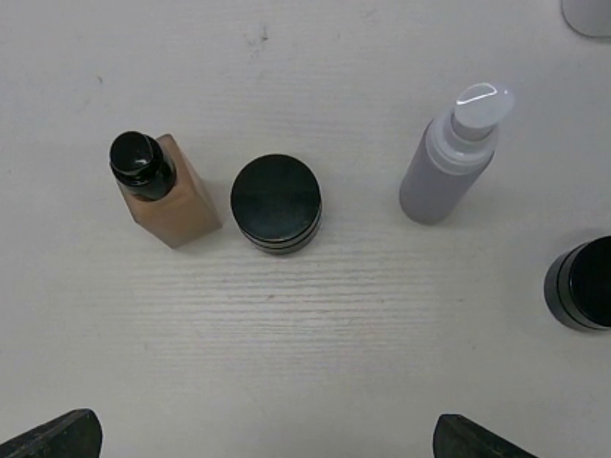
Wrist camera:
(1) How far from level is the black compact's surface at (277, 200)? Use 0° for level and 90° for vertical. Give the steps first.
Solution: Normal (right, down, forward): x=-0.04, y=-0.21, z=-0.98
Up: x=-0.03, y=-0.23, z=-0.97
Result: 1°
